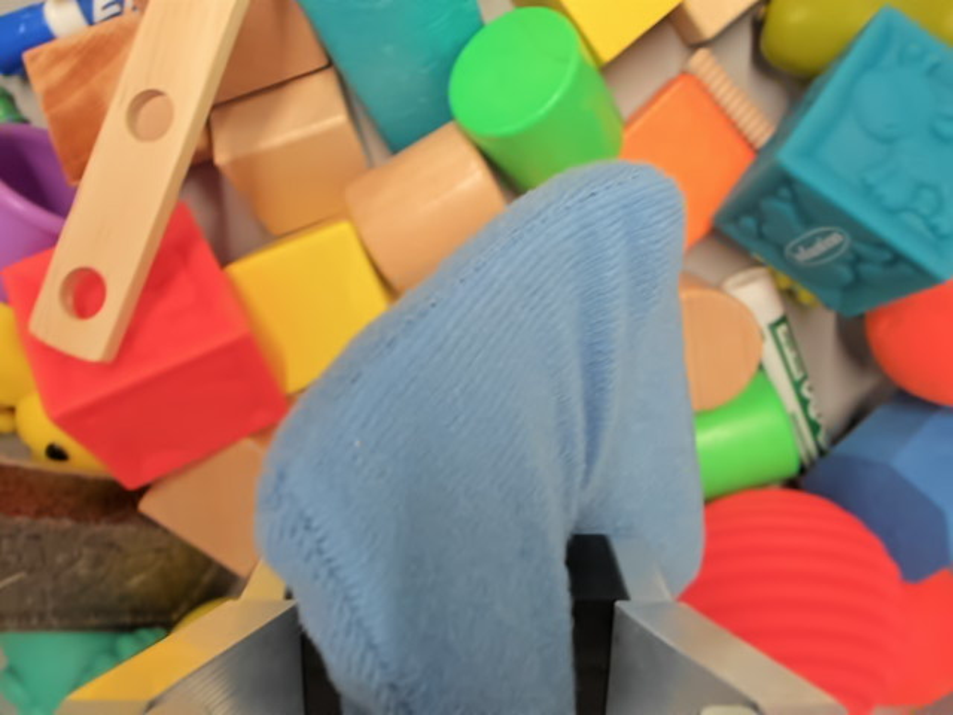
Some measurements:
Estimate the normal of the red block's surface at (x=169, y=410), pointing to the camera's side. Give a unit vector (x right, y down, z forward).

x=0.48, y=0.76, z=-0.45

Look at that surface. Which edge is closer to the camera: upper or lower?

Upper.

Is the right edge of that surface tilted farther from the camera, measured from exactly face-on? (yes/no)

Yes.

